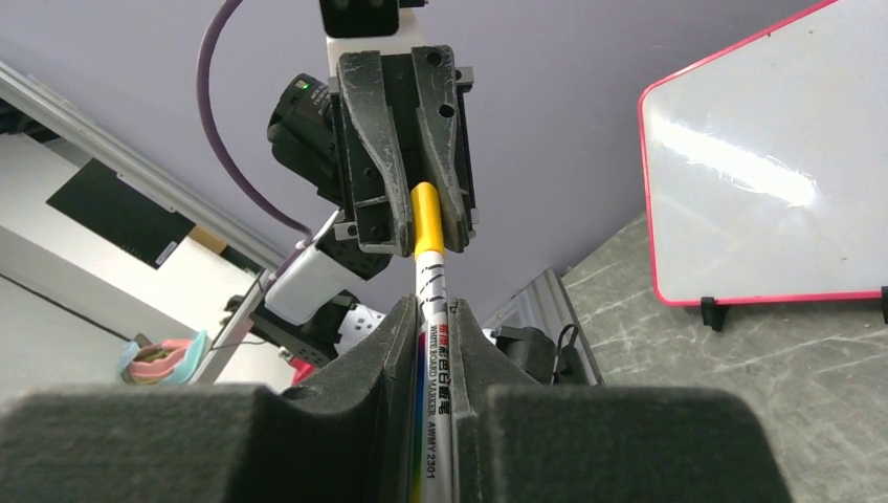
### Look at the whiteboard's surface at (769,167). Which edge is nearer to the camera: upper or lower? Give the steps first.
Normal (right, down, forward): (-0.84, -0.07, -0.54)
Result: lower

